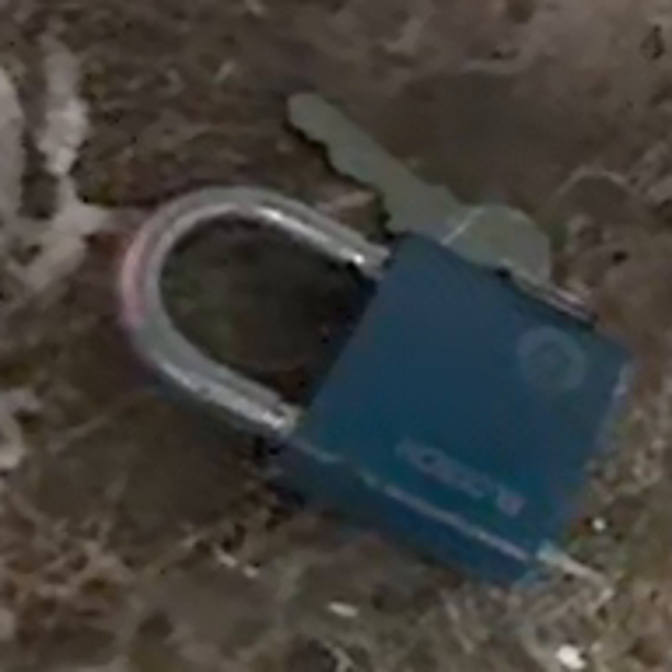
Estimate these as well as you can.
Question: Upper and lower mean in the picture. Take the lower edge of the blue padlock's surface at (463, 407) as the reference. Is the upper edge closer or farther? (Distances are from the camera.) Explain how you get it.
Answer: Normal (right, down, forward): x=0.33, y=-0.39, z=-0.86
Result: farther

